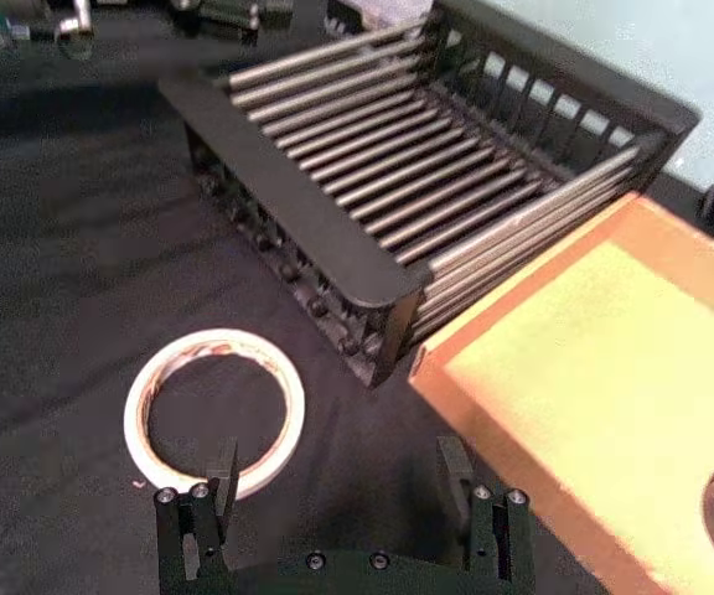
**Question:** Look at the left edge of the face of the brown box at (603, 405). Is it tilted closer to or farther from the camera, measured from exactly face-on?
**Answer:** Closer

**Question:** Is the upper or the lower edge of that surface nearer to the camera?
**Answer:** Lower

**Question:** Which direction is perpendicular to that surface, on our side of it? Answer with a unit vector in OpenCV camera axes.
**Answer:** x=0.09, y=-0.60, z=-0.79

